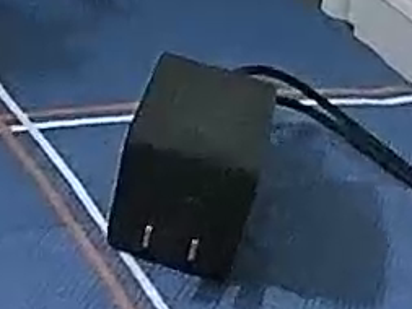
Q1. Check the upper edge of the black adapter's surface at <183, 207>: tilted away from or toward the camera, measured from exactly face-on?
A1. Toward.

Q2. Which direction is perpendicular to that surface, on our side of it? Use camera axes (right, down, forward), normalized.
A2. (-0.11, 0.46, -0.88)

